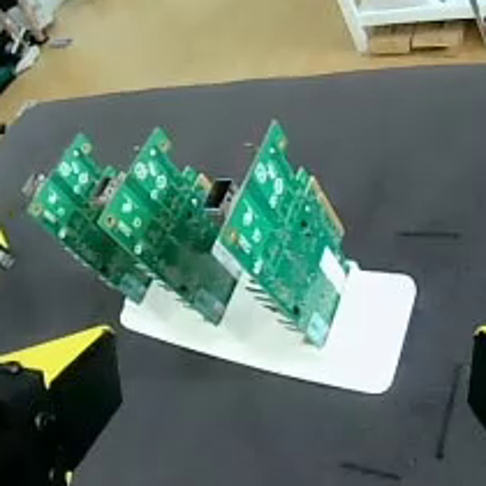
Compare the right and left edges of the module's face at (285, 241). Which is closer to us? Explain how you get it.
Normal (right, down, forward): (0.80, 0.08, -0.59)
Result: Left.
